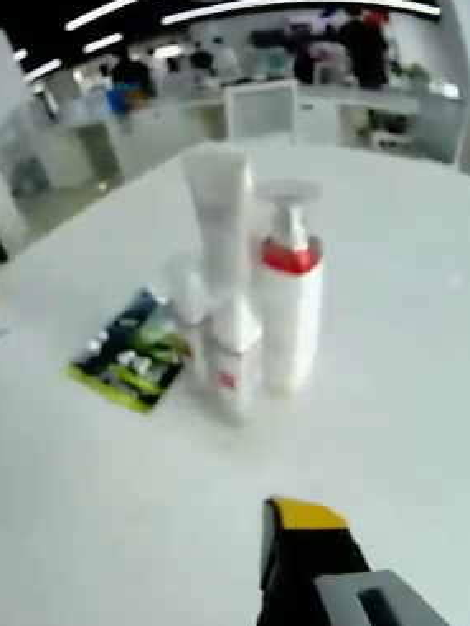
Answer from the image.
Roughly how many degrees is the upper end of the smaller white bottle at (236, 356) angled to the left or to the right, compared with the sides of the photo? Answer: 3° left
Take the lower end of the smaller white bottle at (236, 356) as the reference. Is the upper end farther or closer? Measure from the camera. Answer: Closer
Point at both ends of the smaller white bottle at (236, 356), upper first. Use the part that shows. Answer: (230, 289) and (237, 424)
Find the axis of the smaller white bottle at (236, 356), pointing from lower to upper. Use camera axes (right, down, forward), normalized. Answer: [-0.07, -0.86, -0.51]
